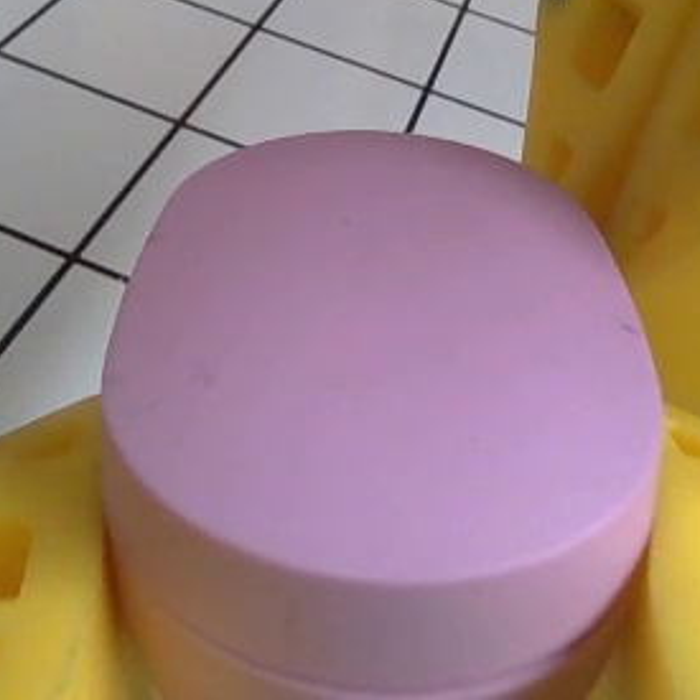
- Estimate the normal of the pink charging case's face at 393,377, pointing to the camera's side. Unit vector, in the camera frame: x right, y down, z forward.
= [0.08, -0.69, -0.72]
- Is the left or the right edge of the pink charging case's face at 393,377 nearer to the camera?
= left
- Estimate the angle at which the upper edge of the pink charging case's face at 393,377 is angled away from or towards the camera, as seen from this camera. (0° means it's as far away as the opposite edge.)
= away by 42°
